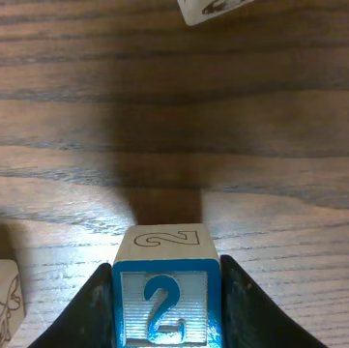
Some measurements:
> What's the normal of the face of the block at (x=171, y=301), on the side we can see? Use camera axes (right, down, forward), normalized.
x=0.01, y=0.01, z=-1.00
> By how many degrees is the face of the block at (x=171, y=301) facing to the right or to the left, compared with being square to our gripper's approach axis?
To the left by 2°.
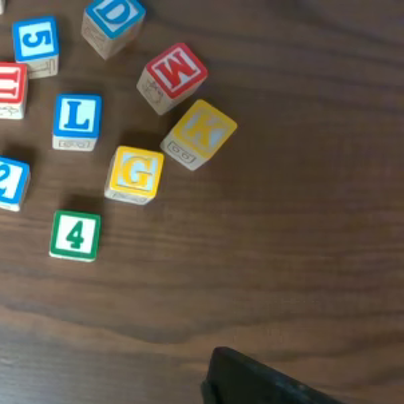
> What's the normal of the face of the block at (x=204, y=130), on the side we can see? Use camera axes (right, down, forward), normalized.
x=0.29, y=-0.15, z=-0.95
